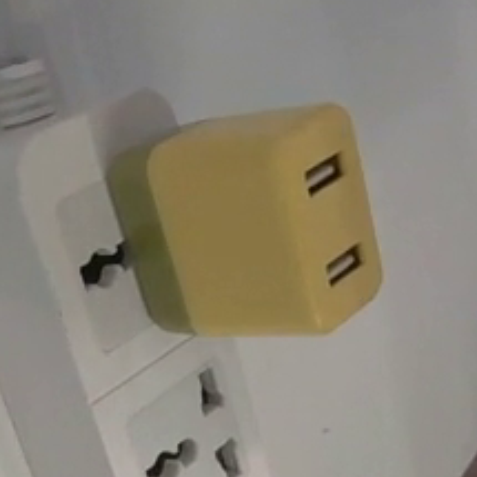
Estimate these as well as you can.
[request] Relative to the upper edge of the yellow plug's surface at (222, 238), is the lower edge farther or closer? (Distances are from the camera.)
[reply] Farther.
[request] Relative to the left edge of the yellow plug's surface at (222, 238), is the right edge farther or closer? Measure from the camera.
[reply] Closer.
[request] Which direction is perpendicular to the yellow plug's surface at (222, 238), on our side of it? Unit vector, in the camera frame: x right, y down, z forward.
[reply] (-0.55, 0.28, -0.79)
